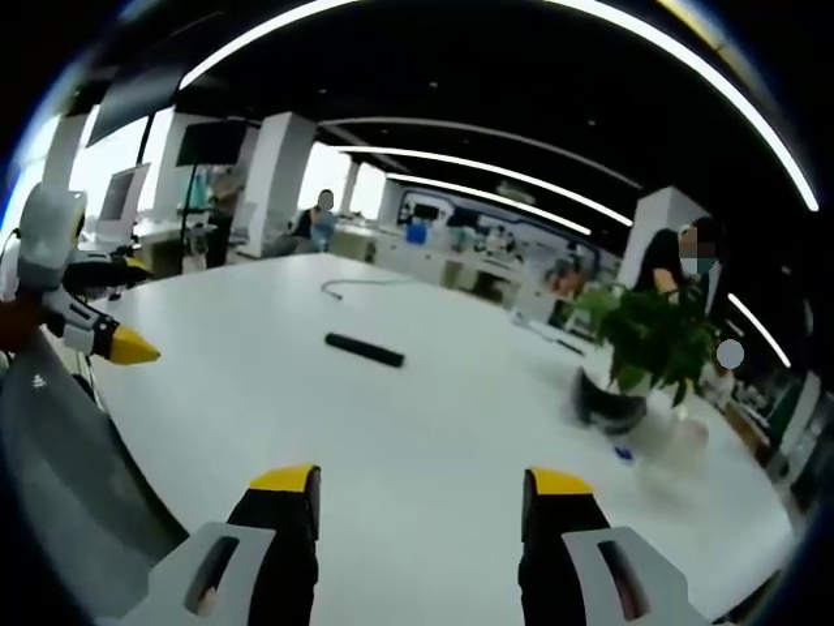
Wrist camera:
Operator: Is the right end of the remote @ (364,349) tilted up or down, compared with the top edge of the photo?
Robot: Down.
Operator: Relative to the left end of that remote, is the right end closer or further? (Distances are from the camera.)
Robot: Closer.
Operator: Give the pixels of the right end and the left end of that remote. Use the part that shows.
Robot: (404,362) and (325,336)
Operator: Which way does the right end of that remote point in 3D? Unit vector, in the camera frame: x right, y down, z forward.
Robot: (0.95, 0.28, -0.12)
